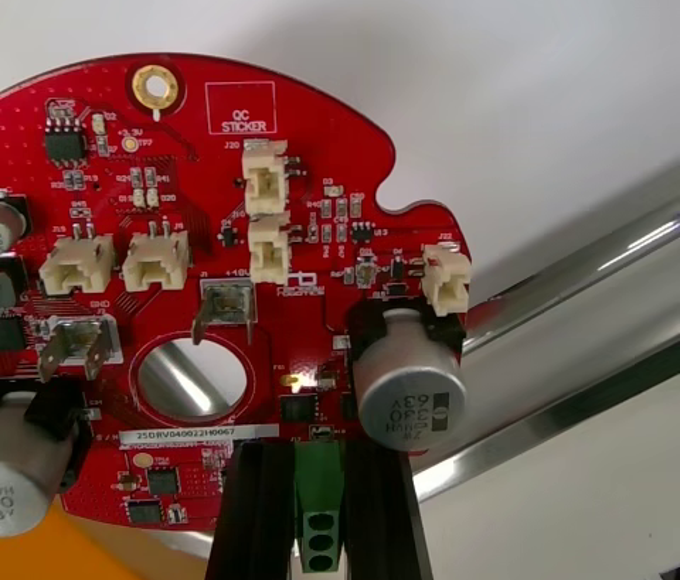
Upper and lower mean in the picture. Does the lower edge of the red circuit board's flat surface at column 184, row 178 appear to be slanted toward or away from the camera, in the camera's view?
away

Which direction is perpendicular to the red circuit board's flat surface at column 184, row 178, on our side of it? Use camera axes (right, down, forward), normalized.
(0.10, 0.50, -0.86)

